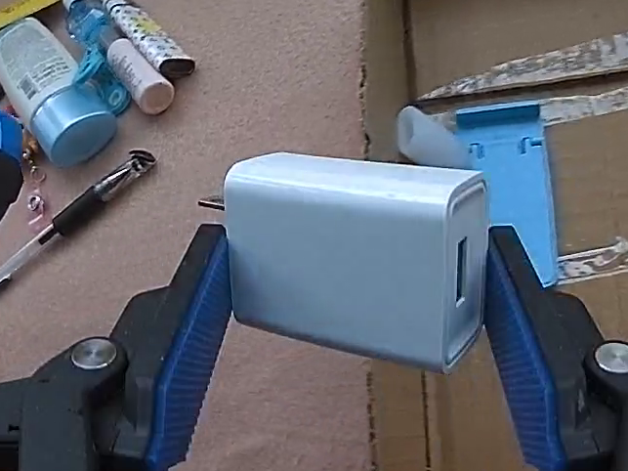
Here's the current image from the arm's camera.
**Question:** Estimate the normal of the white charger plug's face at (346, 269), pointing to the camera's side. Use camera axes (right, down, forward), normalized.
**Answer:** (-0.46, 0.22, -0.86)

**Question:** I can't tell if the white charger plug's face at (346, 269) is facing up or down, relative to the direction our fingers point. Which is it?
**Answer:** up

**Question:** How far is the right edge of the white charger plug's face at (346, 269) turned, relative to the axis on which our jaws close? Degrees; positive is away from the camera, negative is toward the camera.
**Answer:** -24

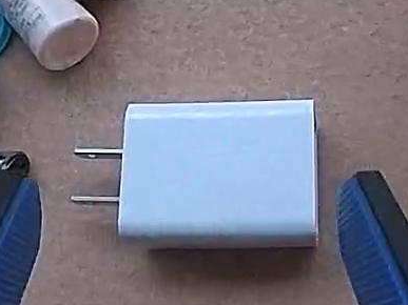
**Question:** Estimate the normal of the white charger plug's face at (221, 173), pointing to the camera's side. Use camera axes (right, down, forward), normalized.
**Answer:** (-0.20, -0.22, -0.96)

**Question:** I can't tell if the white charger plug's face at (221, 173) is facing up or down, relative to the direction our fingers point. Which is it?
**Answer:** up

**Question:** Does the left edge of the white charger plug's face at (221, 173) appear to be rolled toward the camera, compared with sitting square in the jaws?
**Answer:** no

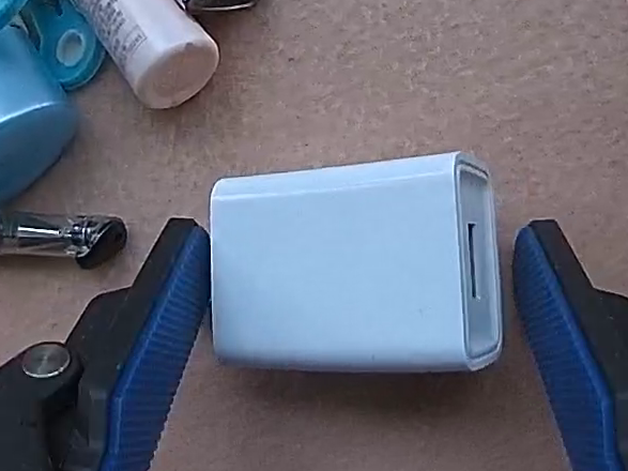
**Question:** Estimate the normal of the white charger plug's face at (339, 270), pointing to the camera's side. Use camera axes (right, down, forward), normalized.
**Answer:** (-0.39, -0.02, -0.92)

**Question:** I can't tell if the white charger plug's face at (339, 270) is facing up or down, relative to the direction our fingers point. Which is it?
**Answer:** up

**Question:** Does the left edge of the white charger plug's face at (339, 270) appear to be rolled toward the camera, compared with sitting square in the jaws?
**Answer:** no

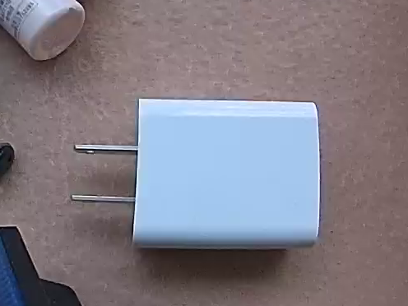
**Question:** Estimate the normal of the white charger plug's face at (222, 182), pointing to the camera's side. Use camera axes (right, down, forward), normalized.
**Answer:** (0.12, -0.16, -0.98)

